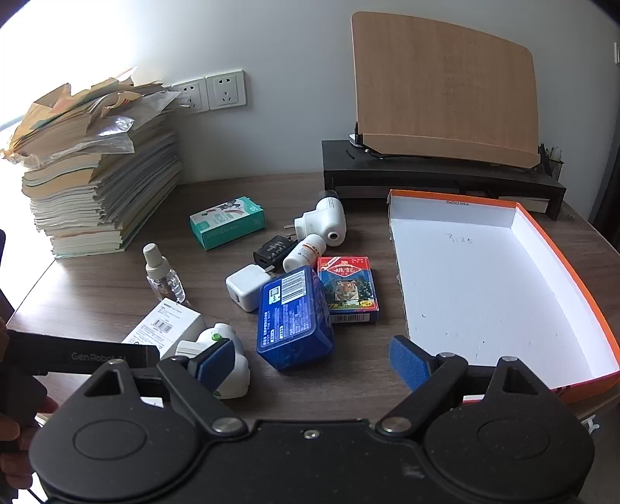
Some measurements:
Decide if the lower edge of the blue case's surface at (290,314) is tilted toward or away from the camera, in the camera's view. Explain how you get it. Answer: Normal (right, down, forward): x=-0.46, y=-0.71, z=-0.54
Result: Toward
